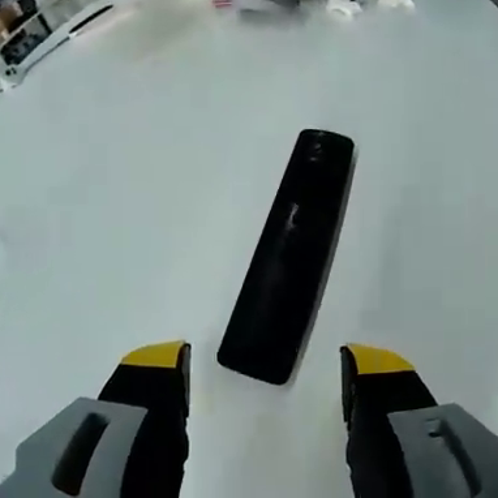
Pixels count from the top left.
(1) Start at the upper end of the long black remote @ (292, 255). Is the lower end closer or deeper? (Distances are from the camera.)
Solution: closer
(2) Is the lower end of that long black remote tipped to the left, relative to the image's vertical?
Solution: yes
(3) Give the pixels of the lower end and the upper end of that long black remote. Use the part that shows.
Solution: (253, 377) and (326, 131)
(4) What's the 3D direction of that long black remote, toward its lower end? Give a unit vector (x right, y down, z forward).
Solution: x=-0.32, y=0.92, z=-0.23
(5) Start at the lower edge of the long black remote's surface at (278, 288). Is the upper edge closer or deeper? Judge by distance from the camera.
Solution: deeper
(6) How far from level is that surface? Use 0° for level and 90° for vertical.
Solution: 1°
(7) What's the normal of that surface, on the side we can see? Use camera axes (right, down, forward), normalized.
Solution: x=-0.15, y=-0.30, z=-0.94
